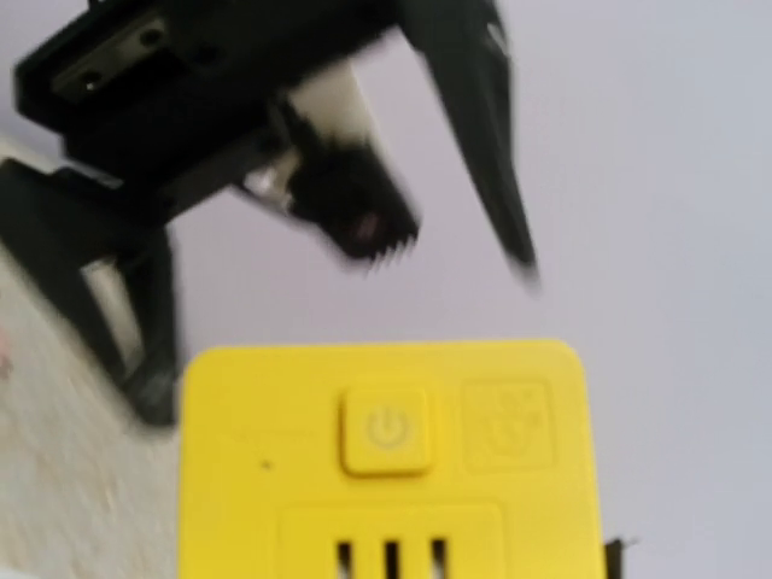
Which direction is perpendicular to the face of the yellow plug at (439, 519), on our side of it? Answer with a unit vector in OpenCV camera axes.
x=-0.01, y=-0.39, z=-0.92
